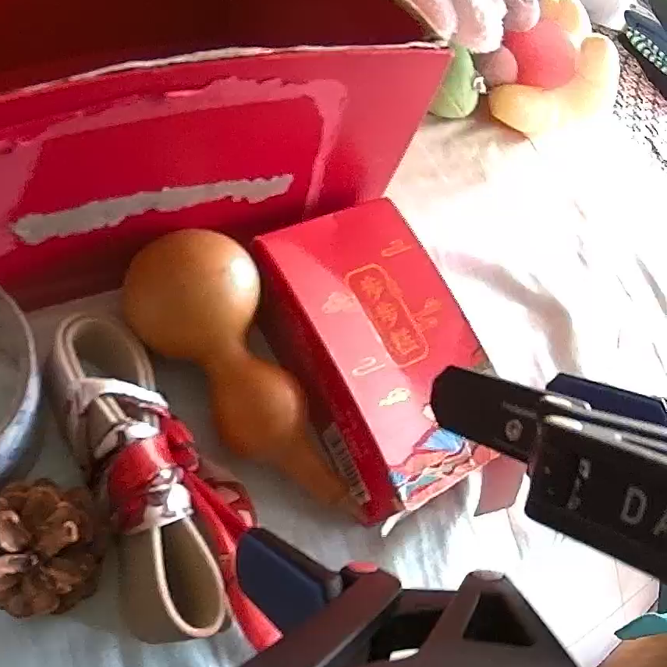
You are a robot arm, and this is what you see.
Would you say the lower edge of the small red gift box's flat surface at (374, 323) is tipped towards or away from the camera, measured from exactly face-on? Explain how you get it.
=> Normal (right, down, forward): (0.35, -0.44, -0.82)
Result: Towards
